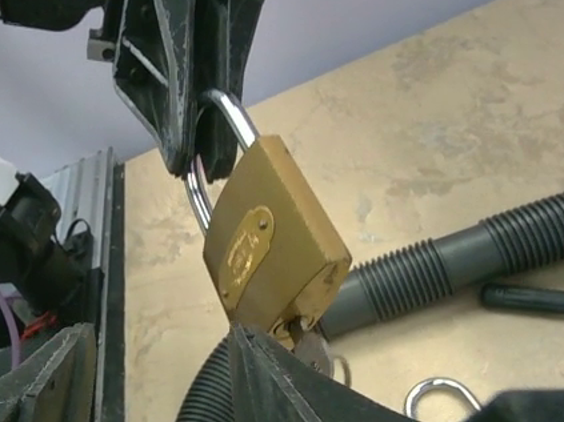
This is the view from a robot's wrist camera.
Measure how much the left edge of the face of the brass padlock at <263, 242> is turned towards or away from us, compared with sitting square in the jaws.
62 degrees away from us
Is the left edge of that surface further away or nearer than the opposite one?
further away
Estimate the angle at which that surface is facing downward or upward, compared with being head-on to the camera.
4 degrees downward
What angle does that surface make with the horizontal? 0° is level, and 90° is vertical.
51 degrees
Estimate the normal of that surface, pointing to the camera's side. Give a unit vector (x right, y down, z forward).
(-0.77, 0.01, -0.63)
